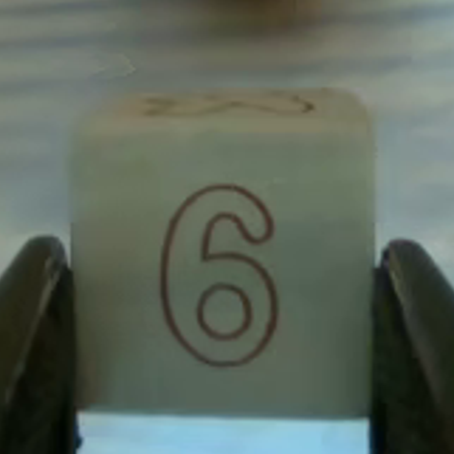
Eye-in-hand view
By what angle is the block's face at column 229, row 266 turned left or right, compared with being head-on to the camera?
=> 1 degree left
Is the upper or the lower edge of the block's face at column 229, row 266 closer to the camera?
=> upper
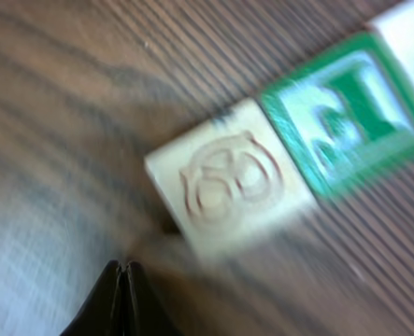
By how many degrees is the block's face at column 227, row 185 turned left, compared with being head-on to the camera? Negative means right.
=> -15
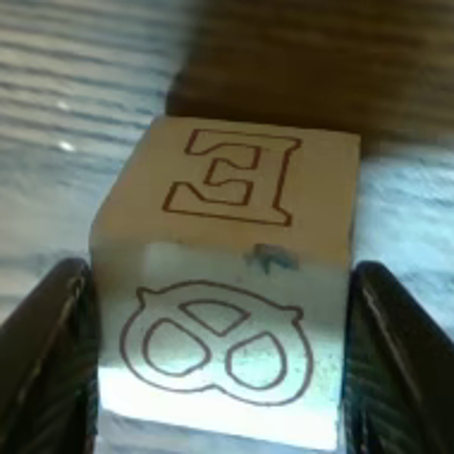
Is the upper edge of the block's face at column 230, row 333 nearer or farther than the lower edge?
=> nearer
